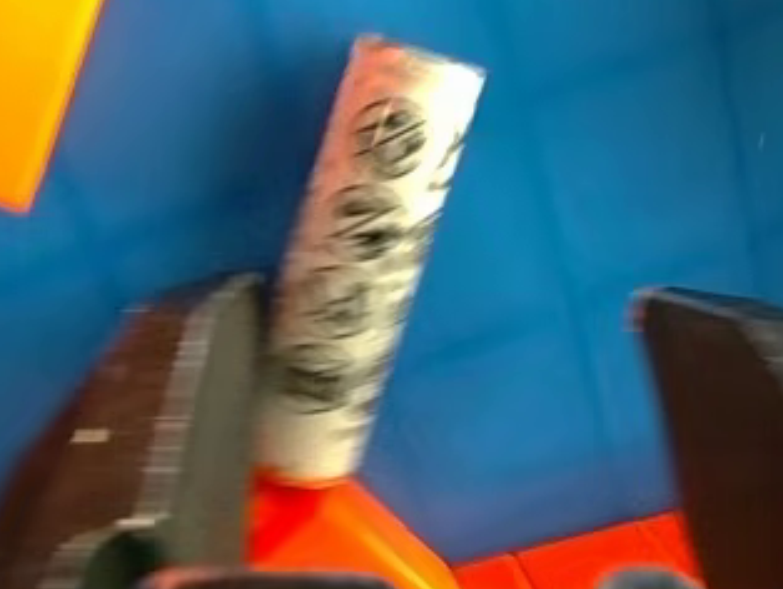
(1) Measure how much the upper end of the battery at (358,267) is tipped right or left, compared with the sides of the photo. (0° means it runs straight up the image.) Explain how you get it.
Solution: Ends: upper (424,52); lower (293,482)
Result: Right by 17°
